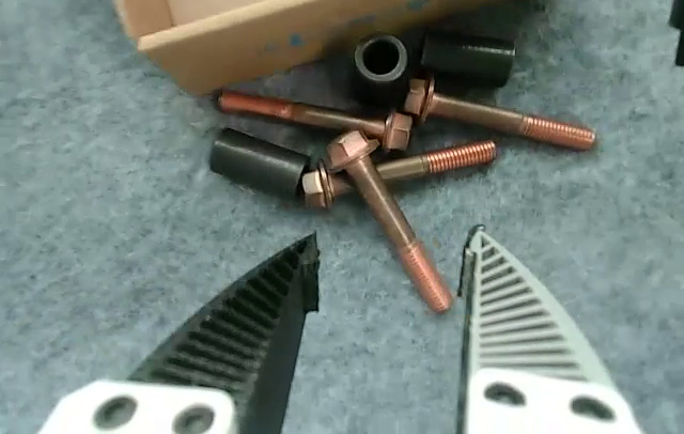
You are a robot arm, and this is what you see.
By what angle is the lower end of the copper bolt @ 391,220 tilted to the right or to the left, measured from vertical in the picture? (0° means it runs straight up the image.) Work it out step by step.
Ends: lower 444,311; upper 341,135
Result: Right by 30°.
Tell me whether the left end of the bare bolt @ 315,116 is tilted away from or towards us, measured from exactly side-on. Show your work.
Ends: left 217,97; right 410,134
Axis, right to left (right, down, forward): x=-0.97, y=-0.21, z=0.13
Result: Away.
